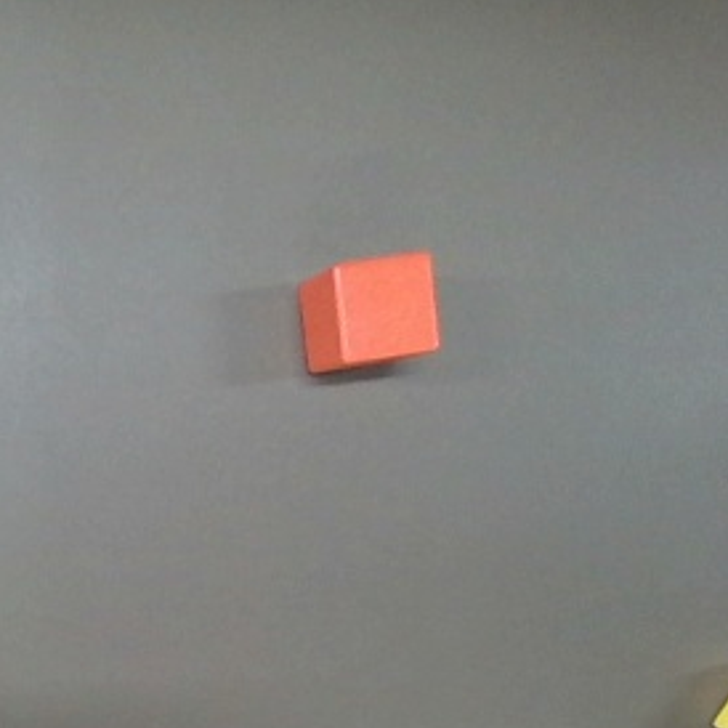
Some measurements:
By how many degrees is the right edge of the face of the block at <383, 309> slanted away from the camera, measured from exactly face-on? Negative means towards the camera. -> 21
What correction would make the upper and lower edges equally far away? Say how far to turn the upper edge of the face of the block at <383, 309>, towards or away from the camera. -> turn it 7° towards the camera
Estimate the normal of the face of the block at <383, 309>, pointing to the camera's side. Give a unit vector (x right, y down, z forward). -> (0.35, -0.07, -0.94)
